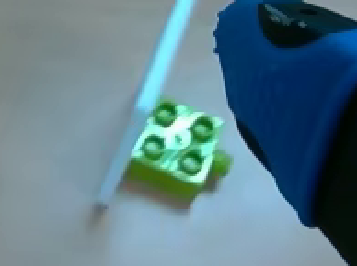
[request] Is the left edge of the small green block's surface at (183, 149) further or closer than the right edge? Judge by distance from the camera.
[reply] closer
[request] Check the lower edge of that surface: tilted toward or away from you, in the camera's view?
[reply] toward
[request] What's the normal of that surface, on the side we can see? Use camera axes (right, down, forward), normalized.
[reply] [0.17, -0.42, -0.89]
